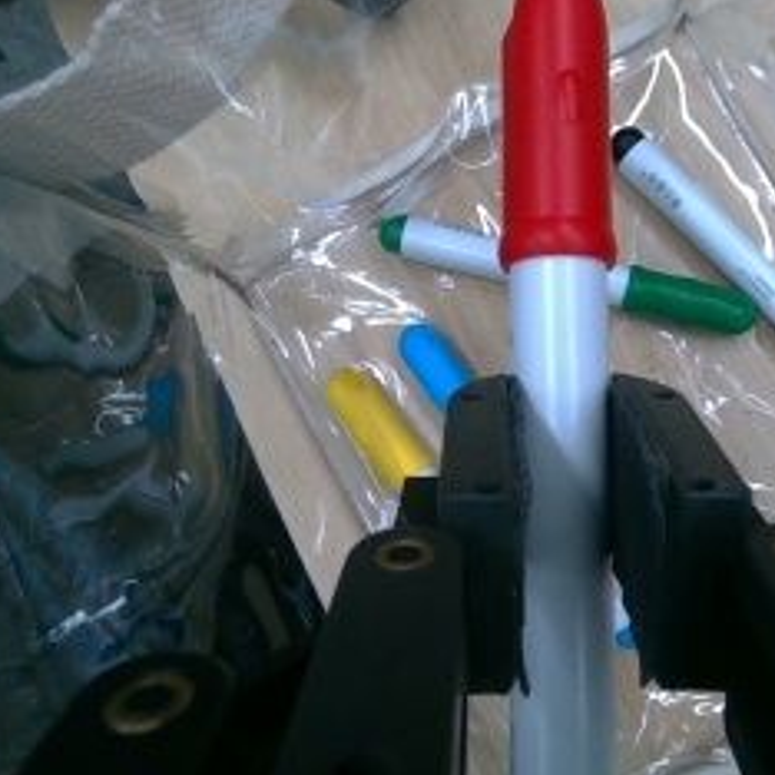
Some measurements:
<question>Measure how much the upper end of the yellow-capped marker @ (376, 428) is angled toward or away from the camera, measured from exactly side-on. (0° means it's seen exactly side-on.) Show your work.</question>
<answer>Ends: upper (337, 372); lower (415, 484)
Axis, lower to upper (right, down, forward): x=-0.56, y=-0.80, z=0.20
Result: Away from the camera by 9°</answer>
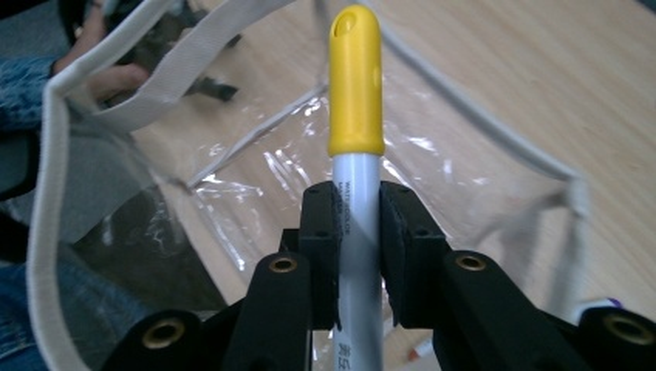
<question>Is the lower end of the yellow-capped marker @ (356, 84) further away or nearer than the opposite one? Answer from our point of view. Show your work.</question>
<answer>Ends: lower (356, 155); upper (357, 5)
Axis, upper to lower (right, down, forward): x=-0.02, y=0.99, z=-0.12
Result: Nearer</answer>
